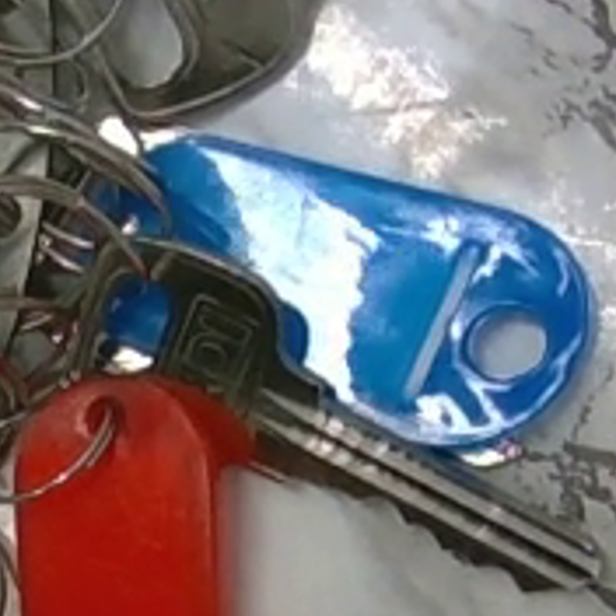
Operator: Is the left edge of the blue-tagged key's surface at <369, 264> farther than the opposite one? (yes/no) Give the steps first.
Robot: Normal (right, down, forward): [-0.24, -0.16, -0.96]
Result: yes
